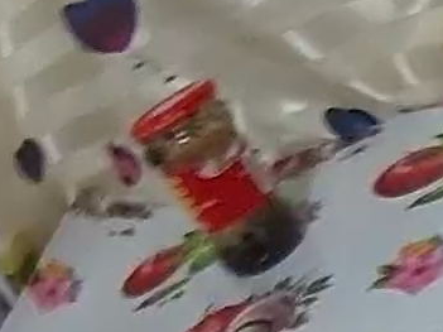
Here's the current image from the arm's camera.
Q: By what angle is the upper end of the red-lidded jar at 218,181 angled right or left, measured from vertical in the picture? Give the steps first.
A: Ends: upper 164,98; lower 272,265
Result: 33° left
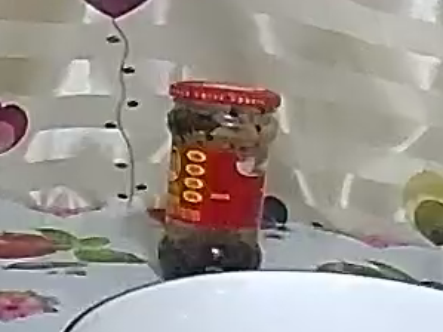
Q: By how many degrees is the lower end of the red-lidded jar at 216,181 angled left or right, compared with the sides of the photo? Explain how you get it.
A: Ends: lower 207,281; upper 226,83
Result: 5° left
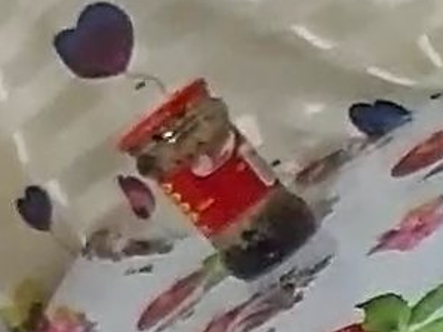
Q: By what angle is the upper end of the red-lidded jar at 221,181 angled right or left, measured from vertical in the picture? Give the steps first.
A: Ends: upper 156,104; lower 286,259
Result: 40° left
